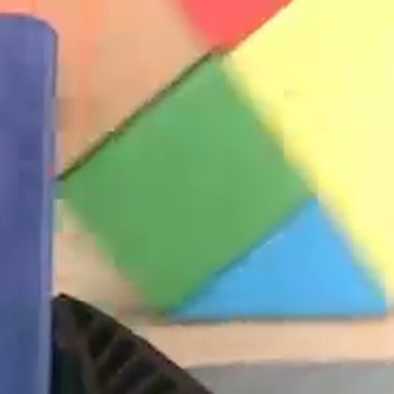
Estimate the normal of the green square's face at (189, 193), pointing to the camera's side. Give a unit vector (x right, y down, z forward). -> (0.43, 0.40, -0.81)
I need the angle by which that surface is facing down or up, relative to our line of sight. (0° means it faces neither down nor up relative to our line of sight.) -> down by 26 degrees
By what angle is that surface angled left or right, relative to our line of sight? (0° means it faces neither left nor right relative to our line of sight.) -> right by 27 degrees
